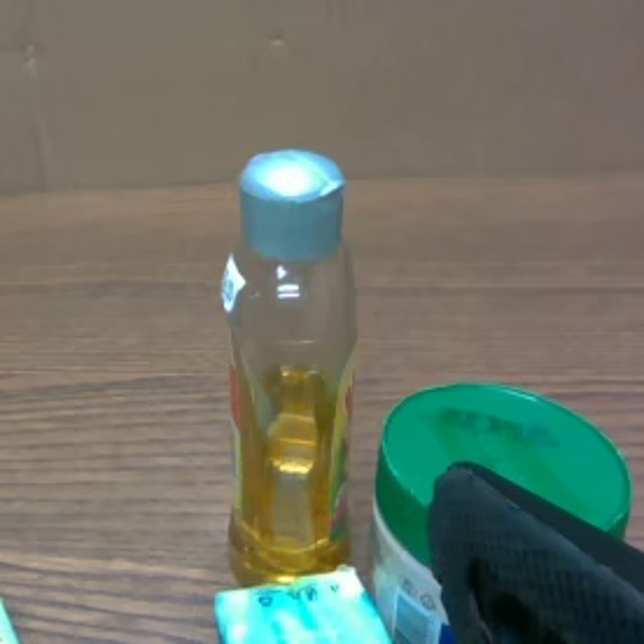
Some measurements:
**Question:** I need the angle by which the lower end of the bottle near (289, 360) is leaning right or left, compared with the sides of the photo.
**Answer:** 2 deg right

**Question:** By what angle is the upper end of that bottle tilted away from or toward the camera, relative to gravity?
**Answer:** 4 deg away from the camera

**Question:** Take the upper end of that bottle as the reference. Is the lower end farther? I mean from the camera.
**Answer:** Yes

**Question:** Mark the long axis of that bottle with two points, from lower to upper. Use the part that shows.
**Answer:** (297, 590) and (281, 151)

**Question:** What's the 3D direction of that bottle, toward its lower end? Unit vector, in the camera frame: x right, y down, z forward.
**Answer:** x=0.00, y=0.87, z=0.49

